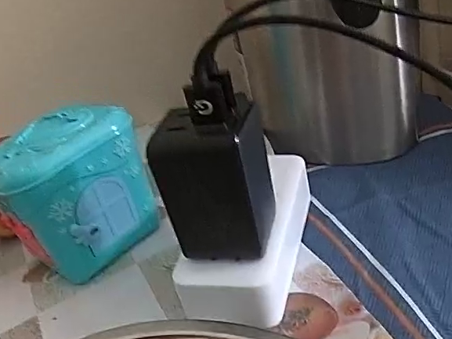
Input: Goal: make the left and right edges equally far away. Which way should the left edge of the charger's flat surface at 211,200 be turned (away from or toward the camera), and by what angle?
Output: turn it 14° toward the camera
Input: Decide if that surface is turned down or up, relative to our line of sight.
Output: down
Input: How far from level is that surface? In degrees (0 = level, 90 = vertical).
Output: 88°
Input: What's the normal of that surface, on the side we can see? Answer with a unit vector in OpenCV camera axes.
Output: [-0.18, 0.55, -0.82]
